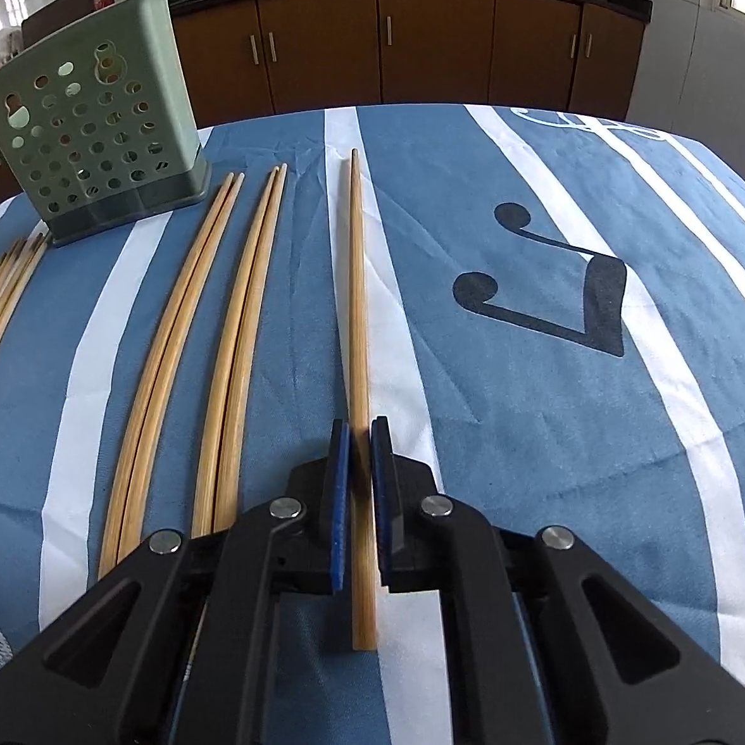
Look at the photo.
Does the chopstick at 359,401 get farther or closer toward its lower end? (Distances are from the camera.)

closer

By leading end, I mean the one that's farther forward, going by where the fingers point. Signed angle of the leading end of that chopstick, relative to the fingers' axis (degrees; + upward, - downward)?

38

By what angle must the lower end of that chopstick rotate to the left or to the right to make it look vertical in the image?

turn it 1 degree left

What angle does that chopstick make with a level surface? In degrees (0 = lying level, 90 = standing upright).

0 degrees

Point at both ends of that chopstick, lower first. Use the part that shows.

365,650 and 355,149

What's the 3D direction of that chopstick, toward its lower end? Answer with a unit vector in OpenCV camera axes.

x=0.04, y=0.85, z=-0.53

